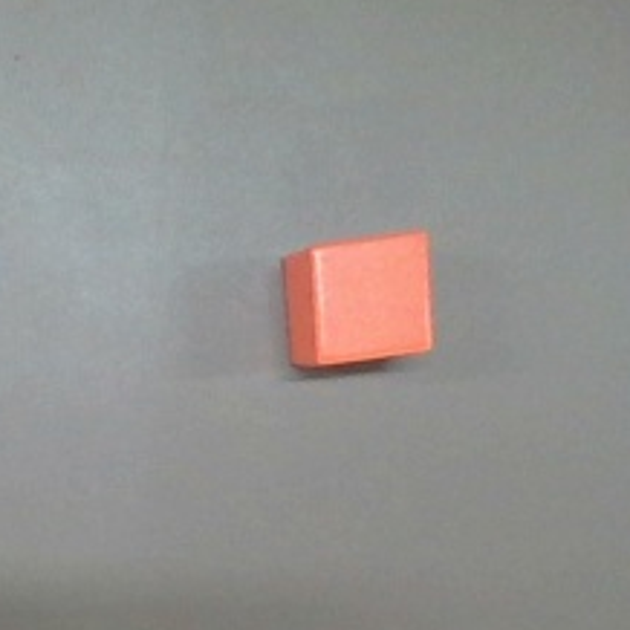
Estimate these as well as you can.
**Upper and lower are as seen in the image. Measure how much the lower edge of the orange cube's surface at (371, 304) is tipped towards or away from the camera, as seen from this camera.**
towards the camera by 5 degrees

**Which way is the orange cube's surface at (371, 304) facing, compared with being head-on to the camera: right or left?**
right

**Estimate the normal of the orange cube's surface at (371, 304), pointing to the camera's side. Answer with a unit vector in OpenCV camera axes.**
[0.21, -0.07, -0.98]

